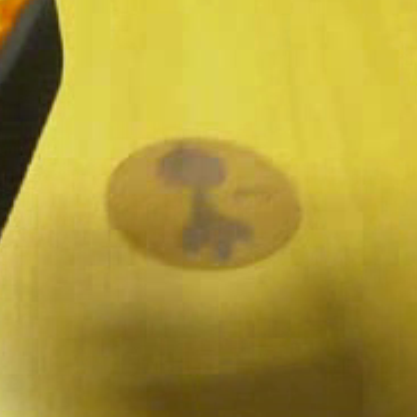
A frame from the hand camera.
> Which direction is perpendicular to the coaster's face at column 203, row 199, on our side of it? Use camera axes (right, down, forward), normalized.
x=0.19, y=-0.35, z=-0.92
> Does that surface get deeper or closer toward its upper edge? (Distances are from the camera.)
deeper
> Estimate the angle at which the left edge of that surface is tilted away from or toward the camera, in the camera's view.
toward by 11°
